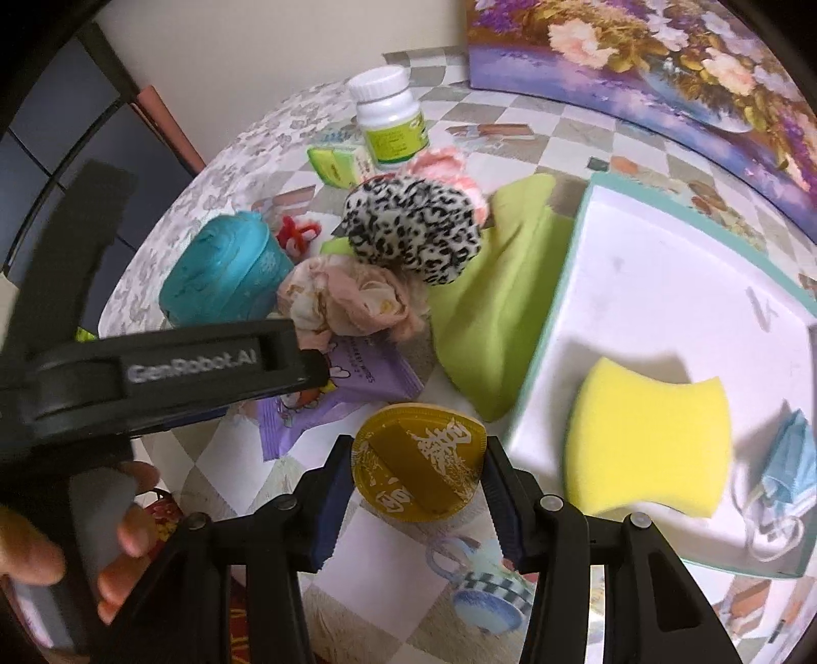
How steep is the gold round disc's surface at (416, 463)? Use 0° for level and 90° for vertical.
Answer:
37 degrees
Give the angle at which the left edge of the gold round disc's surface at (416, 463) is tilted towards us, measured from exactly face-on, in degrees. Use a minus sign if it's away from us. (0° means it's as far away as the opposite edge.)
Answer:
0
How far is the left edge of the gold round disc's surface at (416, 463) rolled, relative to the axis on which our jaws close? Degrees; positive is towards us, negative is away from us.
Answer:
-1
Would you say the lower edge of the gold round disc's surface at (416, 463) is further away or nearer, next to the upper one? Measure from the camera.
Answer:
further away
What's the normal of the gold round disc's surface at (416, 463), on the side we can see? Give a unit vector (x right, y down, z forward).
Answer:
x=-0.02, y=0.16, z=-0.99
